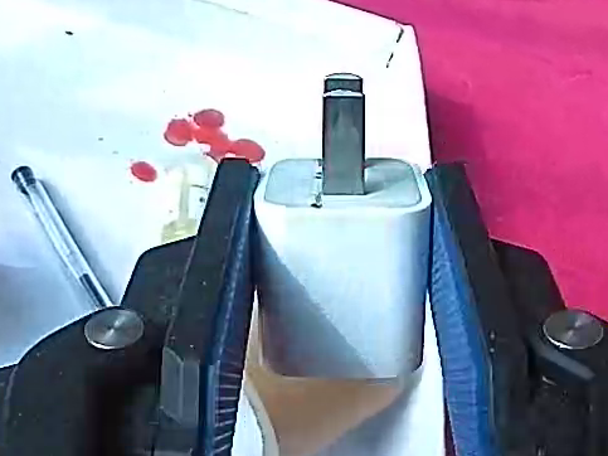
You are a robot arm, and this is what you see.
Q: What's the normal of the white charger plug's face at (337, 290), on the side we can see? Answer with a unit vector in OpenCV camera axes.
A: (-0.05, 0.33, -0.94)
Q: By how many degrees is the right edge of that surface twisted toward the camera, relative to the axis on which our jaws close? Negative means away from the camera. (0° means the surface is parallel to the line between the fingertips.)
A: 1
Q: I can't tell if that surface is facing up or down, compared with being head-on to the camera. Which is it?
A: Down
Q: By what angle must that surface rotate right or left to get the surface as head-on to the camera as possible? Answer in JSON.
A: {"turn": "none", "degrees": 0}
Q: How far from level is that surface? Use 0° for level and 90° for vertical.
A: 62 degrees
